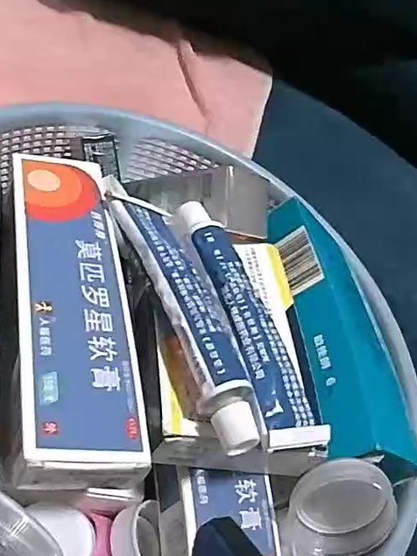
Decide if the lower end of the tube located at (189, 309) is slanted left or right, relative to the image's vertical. Right.
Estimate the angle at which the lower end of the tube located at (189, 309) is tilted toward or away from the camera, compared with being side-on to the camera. Toward the camera by 32 degrees.
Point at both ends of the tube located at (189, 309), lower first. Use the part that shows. (252, 449) and (115, 174)
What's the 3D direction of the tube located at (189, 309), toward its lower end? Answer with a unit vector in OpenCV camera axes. [0.42, 0.74, -0.52]
